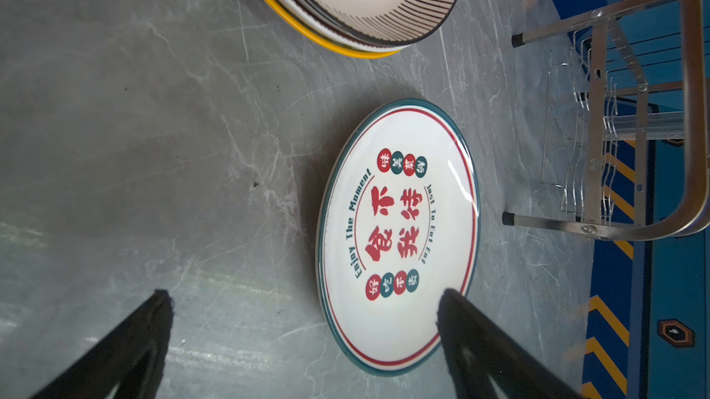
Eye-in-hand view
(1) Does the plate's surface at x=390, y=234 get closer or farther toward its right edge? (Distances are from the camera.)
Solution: farther
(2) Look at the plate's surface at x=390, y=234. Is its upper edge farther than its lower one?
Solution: no
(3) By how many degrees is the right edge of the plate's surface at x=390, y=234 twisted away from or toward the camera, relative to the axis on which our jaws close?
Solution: away by 32°
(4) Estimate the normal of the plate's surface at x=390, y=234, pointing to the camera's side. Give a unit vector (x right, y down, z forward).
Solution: x=0.67, y=0.12, z=-0.74
